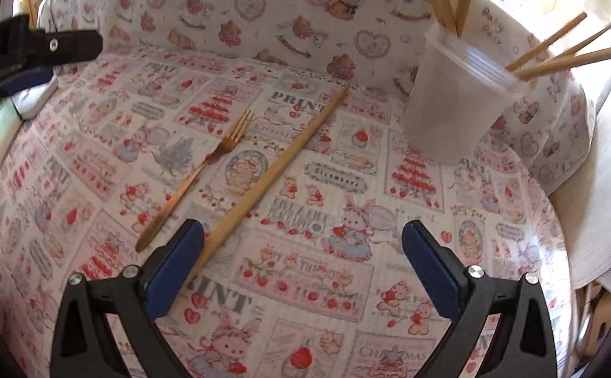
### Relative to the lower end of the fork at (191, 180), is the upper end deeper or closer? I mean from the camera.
Deeper

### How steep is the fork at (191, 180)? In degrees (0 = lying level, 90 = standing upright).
0°

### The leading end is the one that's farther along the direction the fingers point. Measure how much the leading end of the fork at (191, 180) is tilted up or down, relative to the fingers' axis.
Up by 31°

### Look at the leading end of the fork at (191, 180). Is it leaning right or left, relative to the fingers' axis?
Right

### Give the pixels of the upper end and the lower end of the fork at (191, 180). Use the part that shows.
(254, 114) and (134, 250)

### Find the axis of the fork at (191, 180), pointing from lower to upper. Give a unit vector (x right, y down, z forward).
[0.42, -0.74, 0.53]

